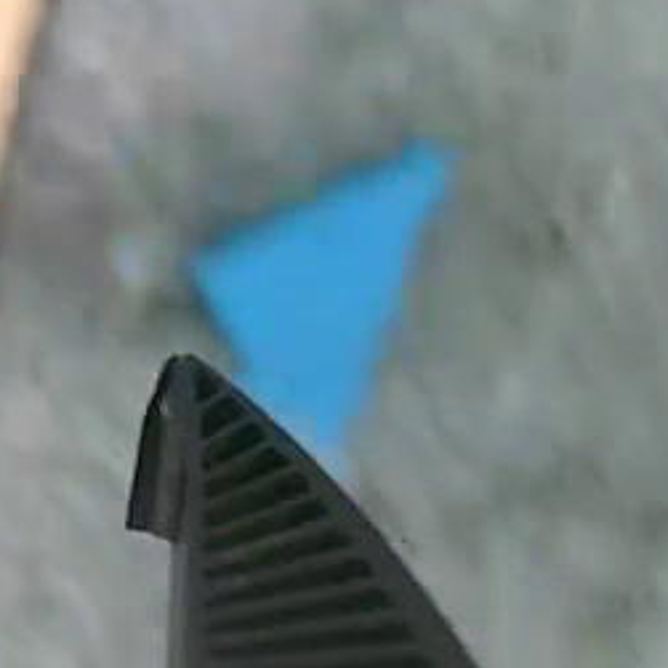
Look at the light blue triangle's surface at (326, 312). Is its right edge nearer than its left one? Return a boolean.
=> false
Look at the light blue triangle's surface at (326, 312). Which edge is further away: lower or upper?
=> lower
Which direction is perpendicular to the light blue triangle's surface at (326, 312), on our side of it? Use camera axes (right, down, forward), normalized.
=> (0.34, 0.28, -0.90)
